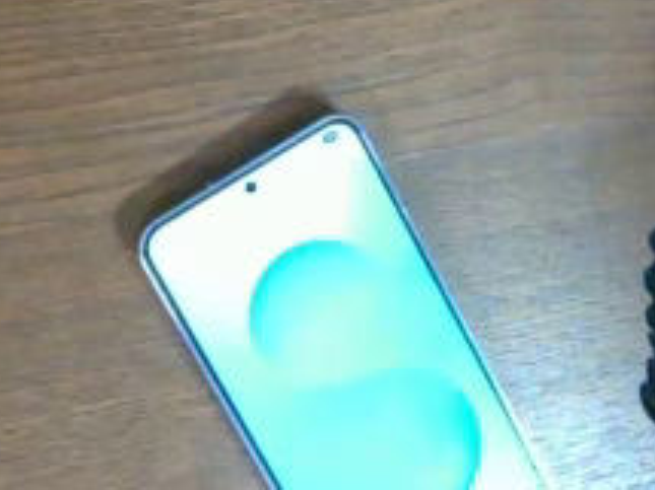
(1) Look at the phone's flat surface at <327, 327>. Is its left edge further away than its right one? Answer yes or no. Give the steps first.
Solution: Normal (right, down, forward): (0.31, 0.31, -0.90)
Result: No
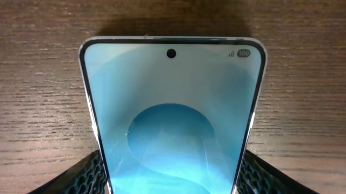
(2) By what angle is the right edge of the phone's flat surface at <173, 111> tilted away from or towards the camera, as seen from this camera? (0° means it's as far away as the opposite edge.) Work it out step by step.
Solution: Normal (right, down, forward): (-0.02, 0.38, -0.93)
Result: 1° towards
